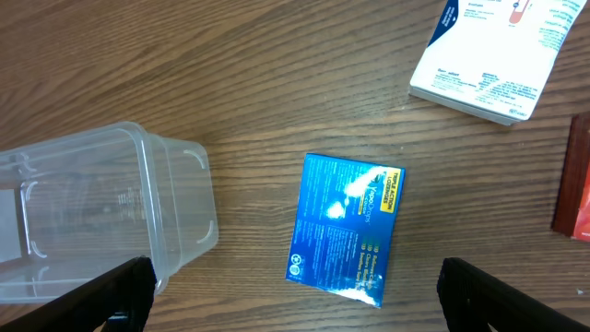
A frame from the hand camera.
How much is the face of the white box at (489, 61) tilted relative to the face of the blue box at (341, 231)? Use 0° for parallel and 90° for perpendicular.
4°
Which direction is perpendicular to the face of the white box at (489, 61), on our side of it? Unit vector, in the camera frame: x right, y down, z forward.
[-0.41, 0.00, -0.91]
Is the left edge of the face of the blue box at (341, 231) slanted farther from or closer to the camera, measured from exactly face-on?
farther
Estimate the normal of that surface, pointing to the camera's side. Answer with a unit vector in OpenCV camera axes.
[-0.34, 0.01, -0.94]
